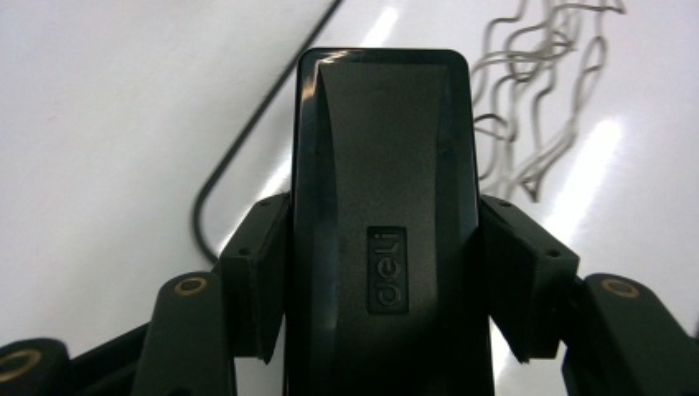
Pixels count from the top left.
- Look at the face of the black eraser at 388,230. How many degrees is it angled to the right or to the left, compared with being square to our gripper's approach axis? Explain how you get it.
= Normal (right, down, forward): (0.04, -0.26, -0.96)
Fingers: (0.00, -0.32, 0.95)
Result: Right by 2°.
